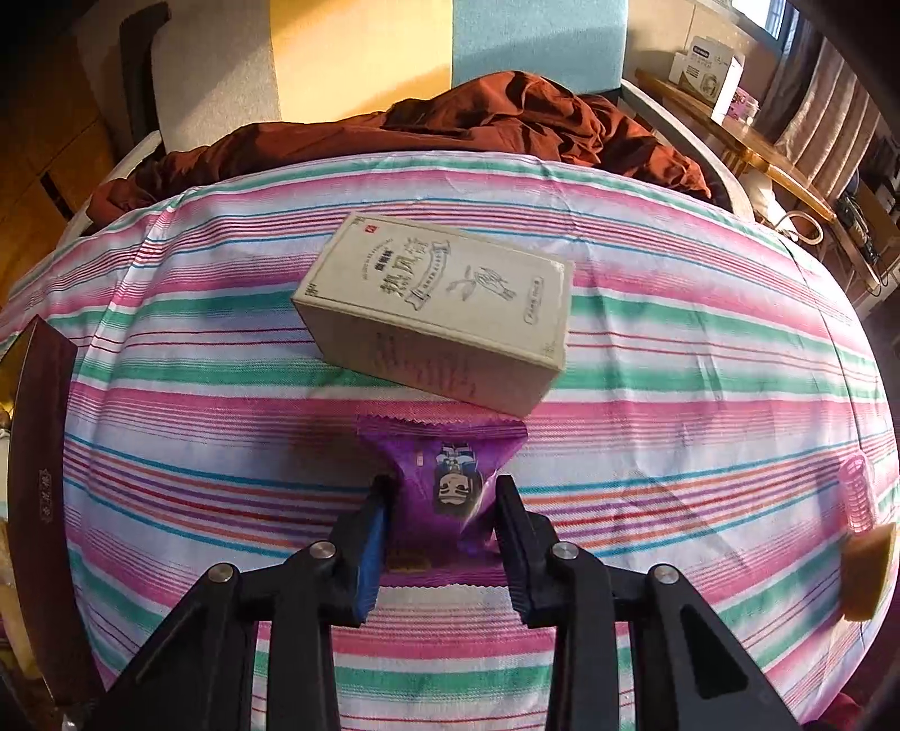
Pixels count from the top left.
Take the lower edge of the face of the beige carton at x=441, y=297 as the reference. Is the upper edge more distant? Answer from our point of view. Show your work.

Normal (right, down, forward): [0.05, -0.46, -0.89]
Result: yes

